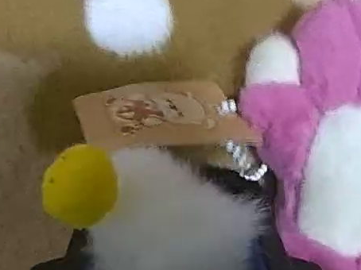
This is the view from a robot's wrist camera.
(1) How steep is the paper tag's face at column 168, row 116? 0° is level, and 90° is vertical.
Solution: 41°
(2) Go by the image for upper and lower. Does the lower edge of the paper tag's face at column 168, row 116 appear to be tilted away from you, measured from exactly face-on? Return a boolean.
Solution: false
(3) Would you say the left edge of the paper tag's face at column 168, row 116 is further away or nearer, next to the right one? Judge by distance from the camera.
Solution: nearer
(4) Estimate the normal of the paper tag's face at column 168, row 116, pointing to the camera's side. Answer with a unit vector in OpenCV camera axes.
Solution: [0.21, -0.81, -0.54]
